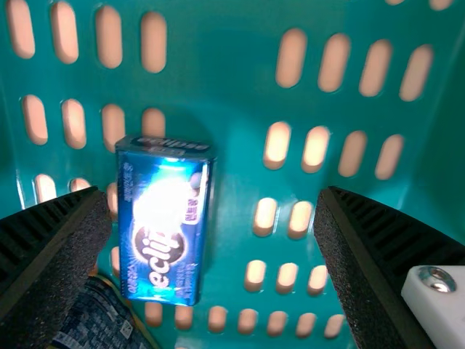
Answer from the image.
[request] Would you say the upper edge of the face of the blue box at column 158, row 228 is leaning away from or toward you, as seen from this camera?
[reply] toward
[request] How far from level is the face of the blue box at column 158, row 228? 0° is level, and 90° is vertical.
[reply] 4 deg
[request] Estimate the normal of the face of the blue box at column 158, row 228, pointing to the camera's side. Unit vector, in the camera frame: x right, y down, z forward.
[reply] (-0.07, 0.37, -0.93)
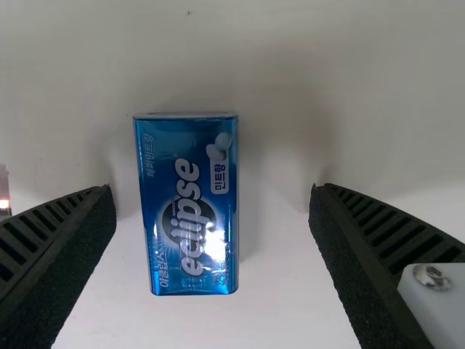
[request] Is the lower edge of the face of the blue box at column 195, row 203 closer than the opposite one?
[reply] no
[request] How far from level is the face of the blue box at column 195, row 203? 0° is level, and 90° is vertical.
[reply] 1 deg
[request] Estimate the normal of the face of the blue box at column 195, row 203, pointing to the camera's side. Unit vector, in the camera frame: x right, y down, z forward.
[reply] (0.06, 0.27, -0.96)
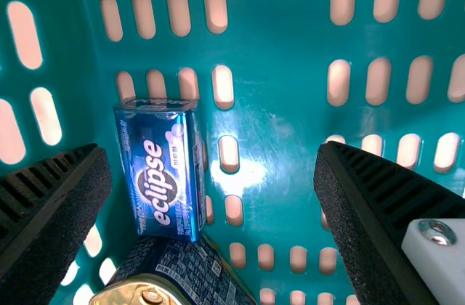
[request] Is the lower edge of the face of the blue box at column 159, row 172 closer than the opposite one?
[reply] no
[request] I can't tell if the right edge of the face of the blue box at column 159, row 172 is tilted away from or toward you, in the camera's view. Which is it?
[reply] toward
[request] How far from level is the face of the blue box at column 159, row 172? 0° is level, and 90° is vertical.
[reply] 3 deg
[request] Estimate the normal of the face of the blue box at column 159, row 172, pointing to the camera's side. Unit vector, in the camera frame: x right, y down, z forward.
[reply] (-0.18, 0.44, -0.88)
